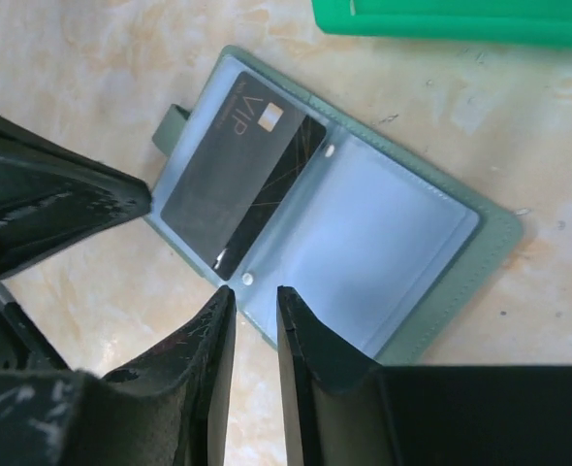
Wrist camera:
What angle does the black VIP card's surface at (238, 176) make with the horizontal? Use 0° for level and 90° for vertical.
2 degrees
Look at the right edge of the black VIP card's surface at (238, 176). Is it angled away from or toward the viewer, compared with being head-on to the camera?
toward
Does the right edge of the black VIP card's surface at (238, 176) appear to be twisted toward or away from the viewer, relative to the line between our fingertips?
toward
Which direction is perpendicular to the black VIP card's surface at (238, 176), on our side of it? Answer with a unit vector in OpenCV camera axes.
x=-0.45, y=0.02, z=-0.89
